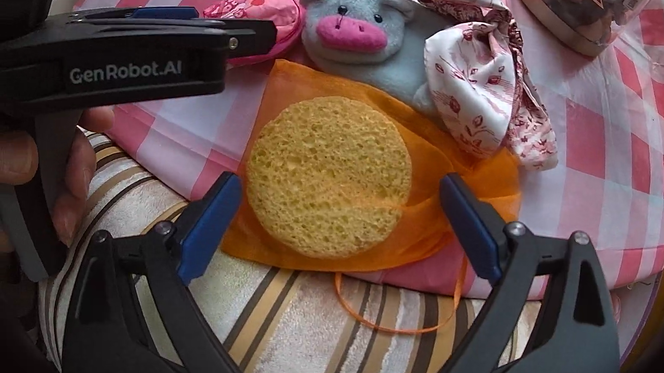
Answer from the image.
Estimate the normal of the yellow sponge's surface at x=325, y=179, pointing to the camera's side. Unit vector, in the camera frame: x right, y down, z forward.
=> [-0.09, -0.07, -0.99]
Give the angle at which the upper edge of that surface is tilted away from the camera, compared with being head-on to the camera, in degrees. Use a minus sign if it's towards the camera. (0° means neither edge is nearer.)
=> 6
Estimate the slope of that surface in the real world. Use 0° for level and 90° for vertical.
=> 2°
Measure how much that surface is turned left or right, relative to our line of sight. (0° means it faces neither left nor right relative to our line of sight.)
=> left by 6°
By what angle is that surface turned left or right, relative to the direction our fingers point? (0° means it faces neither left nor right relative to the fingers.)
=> left by 4°
